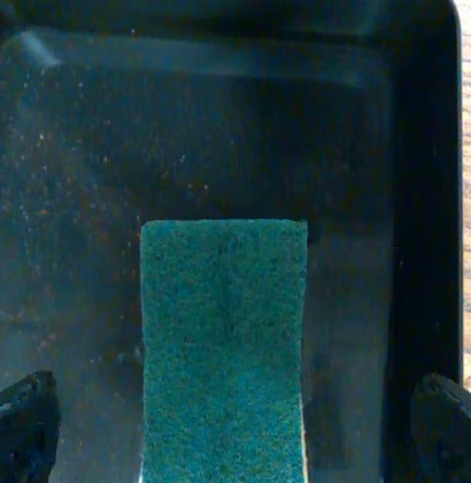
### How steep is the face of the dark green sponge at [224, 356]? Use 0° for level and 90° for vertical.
0°

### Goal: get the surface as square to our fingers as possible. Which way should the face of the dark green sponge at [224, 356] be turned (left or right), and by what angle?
0°

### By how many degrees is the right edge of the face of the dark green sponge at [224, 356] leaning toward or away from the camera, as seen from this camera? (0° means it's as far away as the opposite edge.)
toward the camera by 1°

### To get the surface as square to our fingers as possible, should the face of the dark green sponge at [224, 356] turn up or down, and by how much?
turn it down by 37°

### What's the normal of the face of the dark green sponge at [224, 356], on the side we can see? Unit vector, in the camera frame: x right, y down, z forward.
(0.00, -0.18, -0.98)

